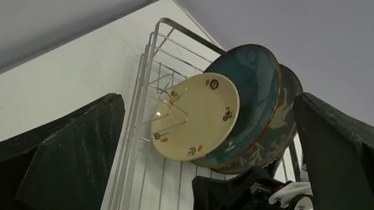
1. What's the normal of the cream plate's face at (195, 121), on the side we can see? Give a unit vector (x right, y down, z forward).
(-0.51, -0.53, -0.68)
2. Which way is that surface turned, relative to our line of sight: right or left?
Left
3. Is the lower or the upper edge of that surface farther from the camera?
The upper edge
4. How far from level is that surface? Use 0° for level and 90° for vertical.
64°
